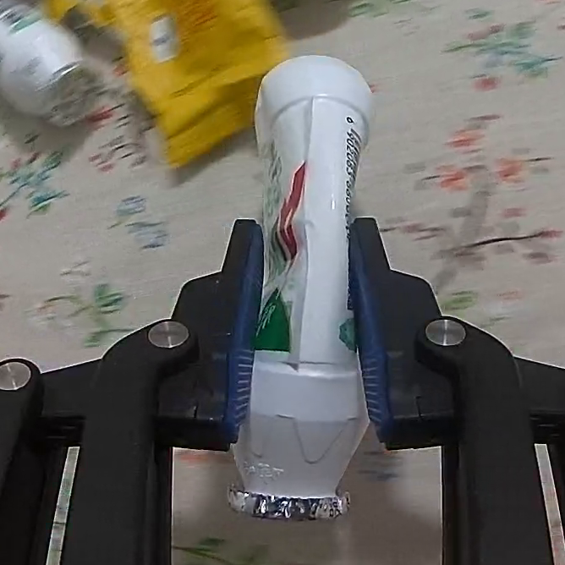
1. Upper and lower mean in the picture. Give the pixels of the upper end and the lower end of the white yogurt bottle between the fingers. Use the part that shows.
(316, 55) and (297, 520)
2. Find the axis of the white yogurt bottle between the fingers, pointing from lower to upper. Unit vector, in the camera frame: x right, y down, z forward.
x=0.06, y=-0.90, z=0.43
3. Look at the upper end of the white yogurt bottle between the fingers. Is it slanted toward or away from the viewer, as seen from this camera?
away
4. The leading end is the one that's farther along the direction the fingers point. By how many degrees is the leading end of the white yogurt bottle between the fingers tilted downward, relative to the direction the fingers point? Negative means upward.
-30
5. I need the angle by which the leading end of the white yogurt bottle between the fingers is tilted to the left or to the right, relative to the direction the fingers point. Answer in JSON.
{"direction": "right", "degrees": 2}
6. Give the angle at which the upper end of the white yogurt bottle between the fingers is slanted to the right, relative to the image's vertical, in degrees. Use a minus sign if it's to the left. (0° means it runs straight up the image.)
2
